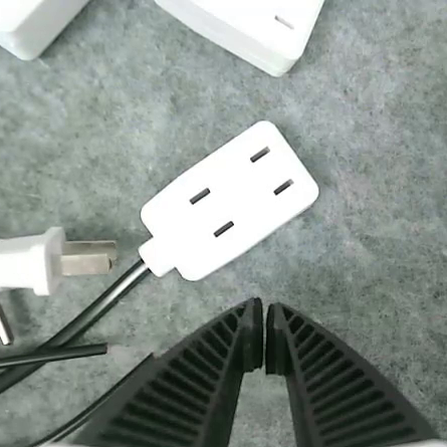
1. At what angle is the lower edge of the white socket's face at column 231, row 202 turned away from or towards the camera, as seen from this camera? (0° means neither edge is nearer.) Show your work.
Normal (right, down, forward): [-0.07, -0.07, -0.99]
Result: Towards the camera by 7°.
